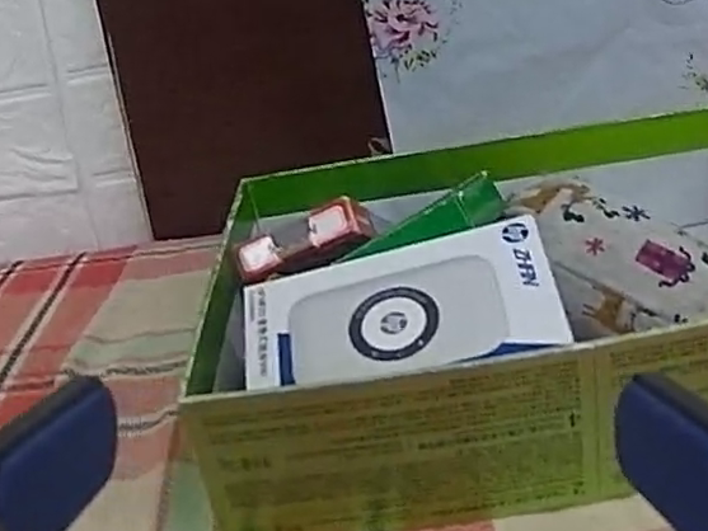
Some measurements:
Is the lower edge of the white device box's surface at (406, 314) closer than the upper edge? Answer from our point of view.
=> Yes.
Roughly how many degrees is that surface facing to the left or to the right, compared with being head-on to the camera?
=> Left by 16°.
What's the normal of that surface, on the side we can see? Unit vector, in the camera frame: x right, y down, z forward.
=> (-0.25, -0.66, -0.70)
